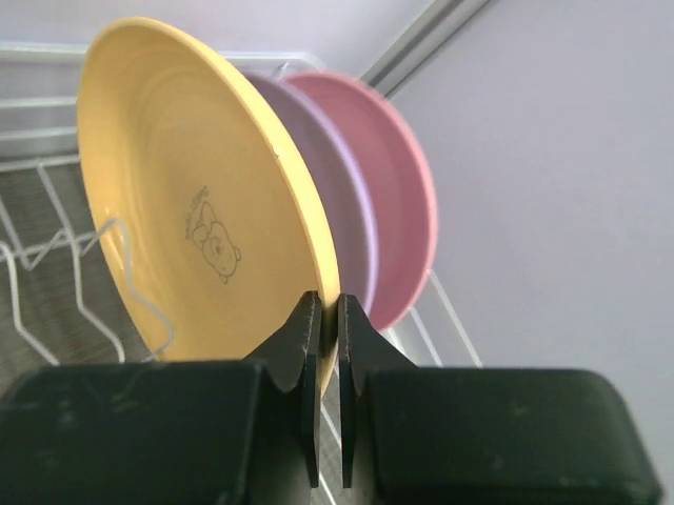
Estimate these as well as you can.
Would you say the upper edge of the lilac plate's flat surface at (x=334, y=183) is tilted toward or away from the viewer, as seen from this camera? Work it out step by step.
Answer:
Normal (right, down, forward): x=-0.68, y=0.25, z=-0.69
Result: Toward
